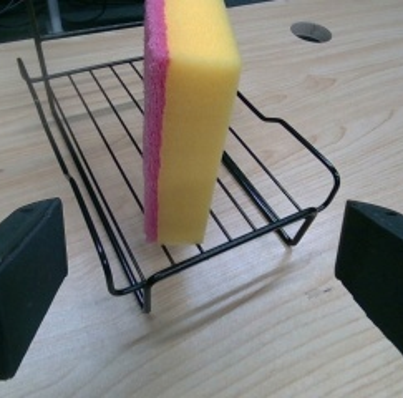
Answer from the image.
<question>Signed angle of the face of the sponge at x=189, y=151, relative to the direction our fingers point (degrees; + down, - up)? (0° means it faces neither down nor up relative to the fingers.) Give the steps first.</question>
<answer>Normal (right, down, forward): (0.06, 0.77, -0.63)
Fingers: (-0.09, -0.30, 0.95)
Result: 33</answer>
